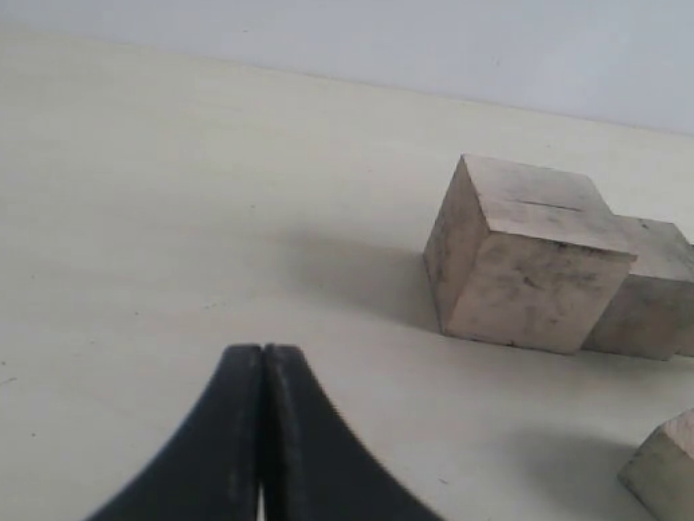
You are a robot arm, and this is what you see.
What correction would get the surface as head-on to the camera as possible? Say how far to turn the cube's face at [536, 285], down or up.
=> Turn it up by 43°.
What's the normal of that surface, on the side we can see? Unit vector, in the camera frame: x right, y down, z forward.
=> [0.01, 0.64, -0.77]
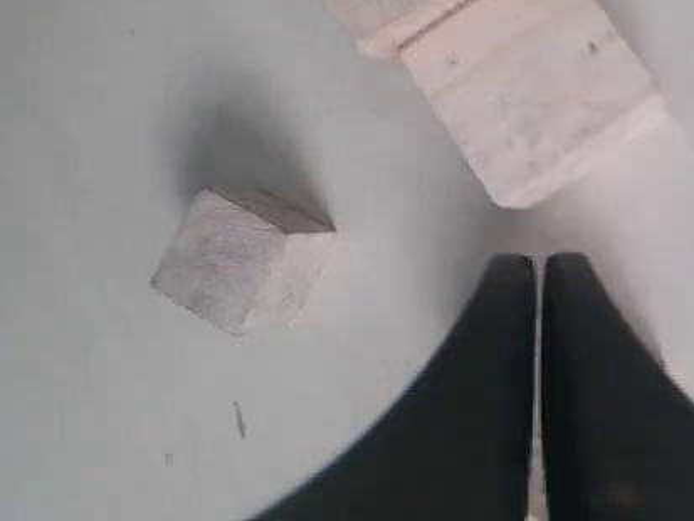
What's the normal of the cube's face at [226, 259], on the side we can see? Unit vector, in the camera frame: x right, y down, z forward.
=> [-0.39, 0.04, -0.92]
